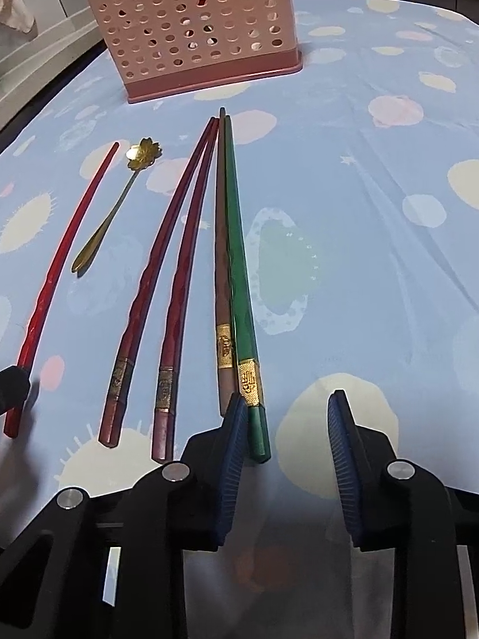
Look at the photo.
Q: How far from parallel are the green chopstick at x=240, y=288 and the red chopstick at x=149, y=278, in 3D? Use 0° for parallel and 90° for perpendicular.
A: 13°
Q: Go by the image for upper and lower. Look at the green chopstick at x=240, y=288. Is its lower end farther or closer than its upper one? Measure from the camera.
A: closer
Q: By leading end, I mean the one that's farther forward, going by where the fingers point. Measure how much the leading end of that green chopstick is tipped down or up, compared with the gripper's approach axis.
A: up by 45°
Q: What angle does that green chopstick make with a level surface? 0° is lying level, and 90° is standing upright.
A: 1°
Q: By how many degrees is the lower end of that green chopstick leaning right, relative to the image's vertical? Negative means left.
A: 6
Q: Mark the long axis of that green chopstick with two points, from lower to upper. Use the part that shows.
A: x=261, y=462 and x=227, y=115
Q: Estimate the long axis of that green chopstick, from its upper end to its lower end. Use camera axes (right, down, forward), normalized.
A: x=0.09, y=0.86, z=-0.51
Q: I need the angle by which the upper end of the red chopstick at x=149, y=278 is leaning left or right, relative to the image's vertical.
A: right by 18°
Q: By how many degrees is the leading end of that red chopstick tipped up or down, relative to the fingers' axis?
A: up by 47°
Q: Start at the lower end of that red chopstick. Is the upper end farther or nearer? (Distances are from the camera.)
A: farther
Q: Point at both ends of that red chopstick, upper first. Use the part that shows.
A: x=213, y=117 and x=107, y=446
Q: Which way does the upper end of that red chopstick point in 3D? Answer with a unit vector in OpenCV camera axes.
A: x=0.14, y=-0.88, z=0.45
